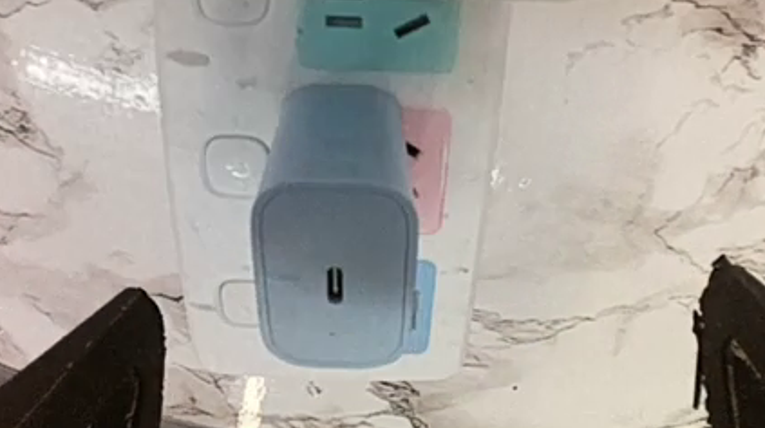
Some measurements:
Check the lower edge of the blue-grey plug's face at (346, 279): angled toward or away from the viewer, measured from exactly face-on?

away

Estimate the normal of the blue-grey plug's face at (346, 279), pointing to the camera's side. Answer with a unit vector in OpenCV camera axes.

x=0.03, y=0.52, z=-0.85

